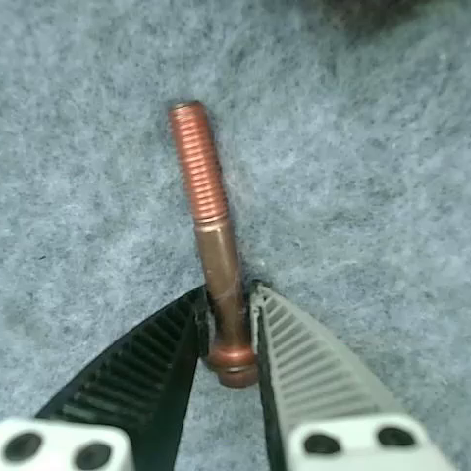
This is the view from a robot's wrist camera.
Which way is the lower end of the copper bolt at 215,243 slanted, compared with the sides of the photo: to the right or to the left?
Right
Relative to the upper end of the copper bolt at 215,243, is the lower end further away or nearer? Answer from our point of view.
Further away
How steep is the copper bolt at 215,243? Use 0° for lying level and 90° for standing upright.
3°
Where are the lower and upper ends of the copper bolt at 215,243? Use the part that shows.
242,387 and 188,101
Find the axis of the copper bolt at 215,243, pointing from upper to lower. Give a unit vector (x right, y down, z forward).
(0.16, 0.93, 0.32)
